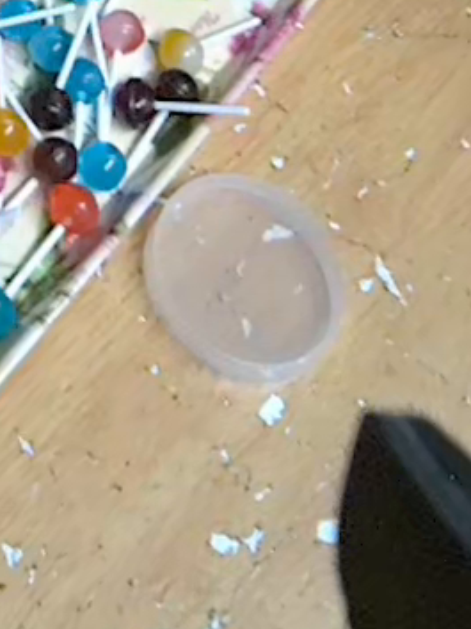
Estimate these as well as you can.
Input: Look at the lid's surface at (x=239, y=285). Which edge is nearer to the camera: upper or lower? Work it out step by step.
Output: Normal (right, down, forward): (0.36, -0.33, -0.87)
Result: lower
